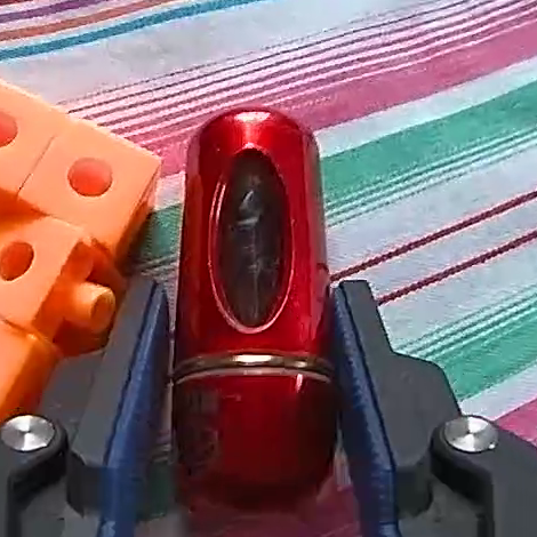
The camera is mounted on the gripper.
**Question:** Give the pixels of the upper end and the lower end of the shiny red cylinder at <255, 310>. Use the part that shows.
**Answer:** <254, 110> and <255, 509>

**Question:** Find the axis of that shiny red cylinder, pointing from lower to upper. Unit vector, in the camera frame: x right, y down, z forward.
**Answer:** [-0.01, -0.94, 0.35]

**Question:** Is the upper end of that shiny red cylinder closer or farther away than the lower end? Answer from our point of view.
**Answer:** farther away

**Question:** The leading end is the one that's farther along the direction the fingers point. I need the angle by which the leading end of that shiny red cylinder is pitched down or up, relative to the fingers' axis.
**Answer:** 41 deg up

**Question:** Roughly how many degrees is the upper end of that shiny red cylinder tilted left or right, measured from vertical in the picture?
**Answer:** 0 deg

